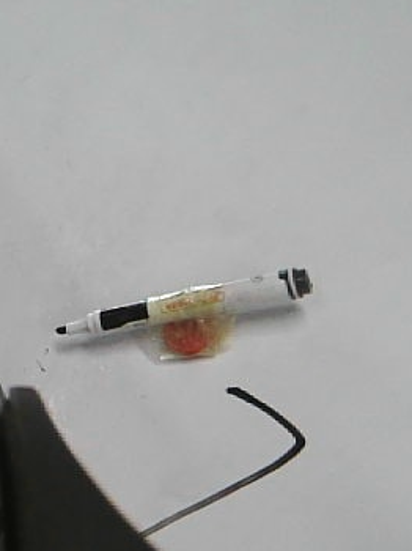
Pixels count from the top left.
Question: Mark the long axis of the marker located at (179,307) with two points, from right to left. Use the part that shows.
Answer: (310,282) and (56,330)

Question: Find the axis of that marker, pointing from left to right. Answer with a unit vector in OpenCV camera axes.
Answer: [0.97, -0.21, -0.12]

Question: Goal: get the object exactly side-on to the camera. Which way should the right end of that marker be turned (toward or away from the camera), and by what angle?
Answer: turn it 10 degrees away from the camera

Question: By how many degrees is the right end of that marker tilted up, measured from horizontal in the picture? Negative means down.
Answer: 11

